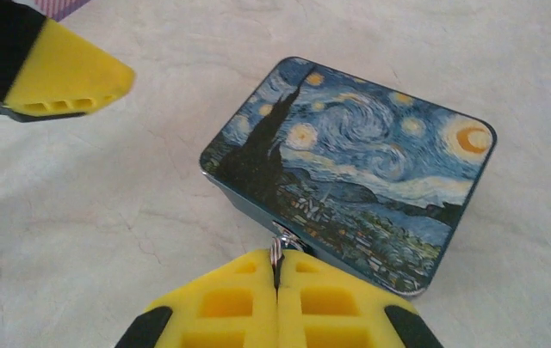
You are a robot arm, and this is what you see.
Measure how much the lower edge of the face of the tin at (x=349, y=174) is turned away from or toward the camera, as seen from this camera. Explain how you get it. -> Normal (right, down, forward): (-0.21, -0.45, -0.87)
Result: 27° toward the camera.
